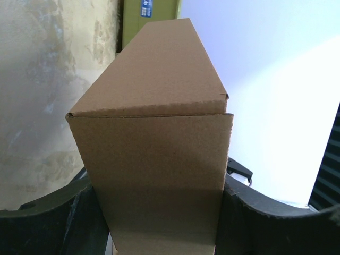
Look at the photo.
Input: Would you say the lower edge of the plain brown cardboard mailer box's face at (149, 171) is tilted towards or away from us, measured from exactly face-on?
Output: Away from us
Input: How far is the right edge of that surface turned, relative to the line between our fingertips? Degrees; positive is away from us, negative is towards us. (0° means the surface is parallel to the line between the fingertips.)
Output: -2
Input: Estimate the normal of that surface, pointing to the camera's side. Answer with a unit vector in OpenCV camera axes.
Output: [-0.05, 0.55, -0.84]
